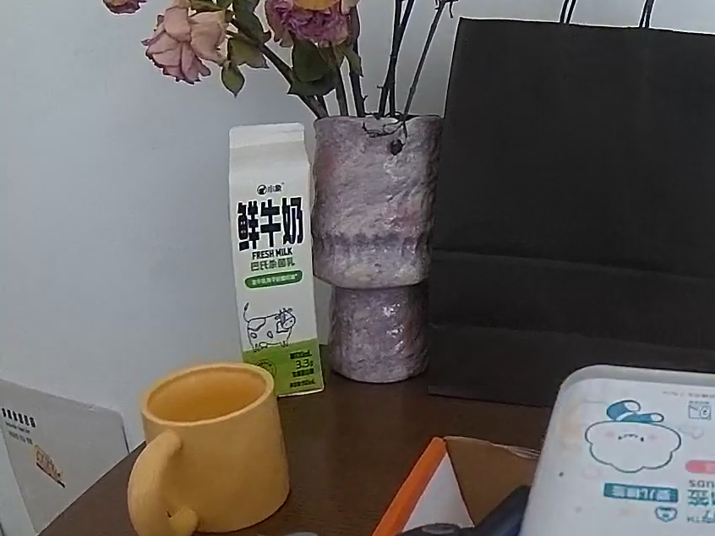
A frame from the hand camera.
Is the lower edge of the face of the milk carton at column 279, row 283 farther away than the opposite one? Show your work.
Normal (right, down, forward): x=0.23, y=0.19, z=-0.95
Result: Yes

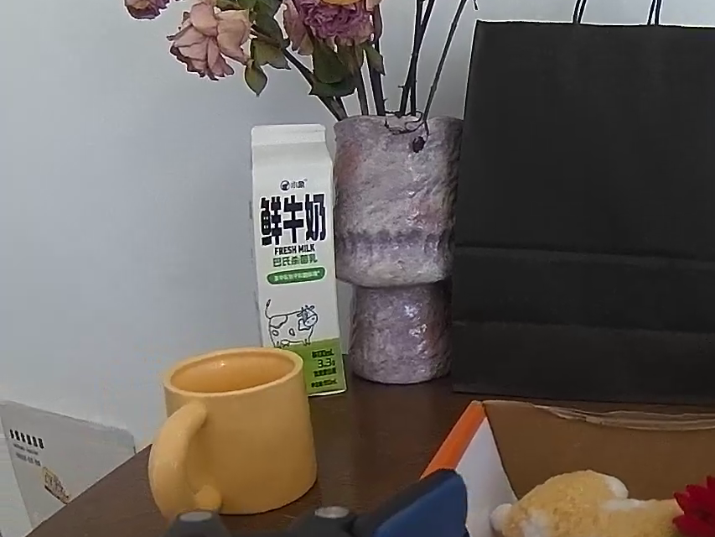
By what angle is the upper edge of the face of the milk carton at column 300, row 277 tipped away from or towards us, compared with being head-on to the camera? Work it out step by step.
Normal (right, down, forward): x=0.23, y=0.11, z=-0.97
Result: 7° towards

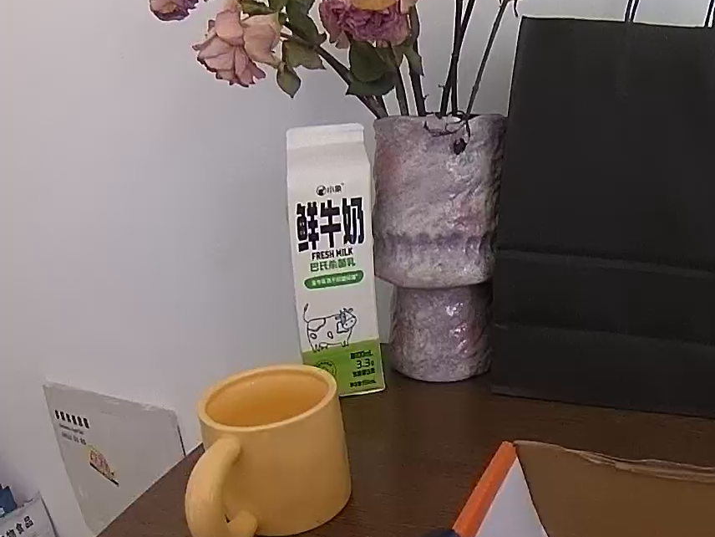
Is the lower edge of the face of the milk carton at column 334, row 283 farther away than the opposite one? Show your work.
Normal (right, down, forward): x=0.13, y=0.19, z=-0.97
Result: Yes

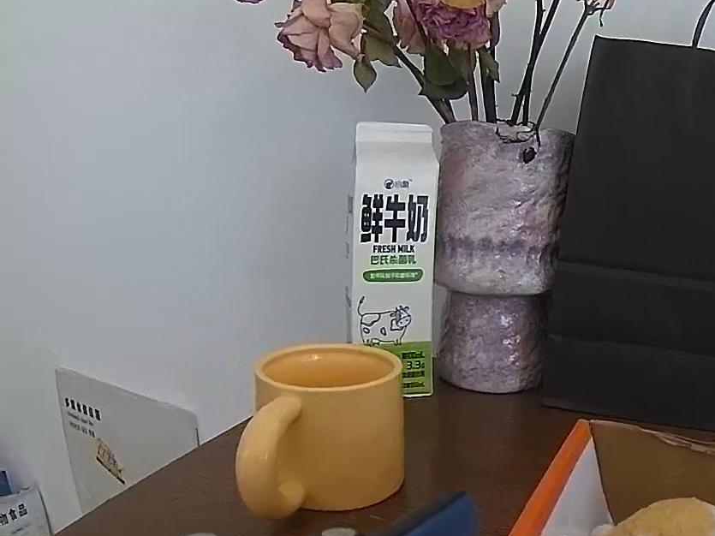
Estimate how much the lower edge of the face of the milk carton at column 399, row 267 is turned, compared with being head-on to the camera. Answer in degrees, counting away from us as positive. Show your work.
Normal (right, down, forward): x=0.11, y=0.13, z=-0.99
Result: 8

